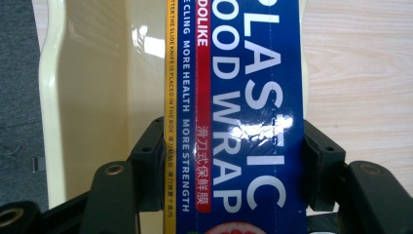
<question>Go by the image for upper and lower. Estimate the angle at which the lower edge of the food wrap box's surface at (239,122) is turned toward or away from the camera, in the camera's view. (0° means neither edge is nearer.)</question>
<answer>Toward the camera by 5 degrees</answer>
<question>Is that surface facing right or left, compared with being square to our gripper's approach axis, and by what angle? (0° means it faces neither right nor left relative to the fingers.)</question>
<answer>Right by 3 degrees</answer>
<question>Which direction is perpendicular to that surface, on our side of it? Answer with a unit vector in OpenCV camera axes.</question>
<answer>(0.05, -0.11, -0.99)</answer>
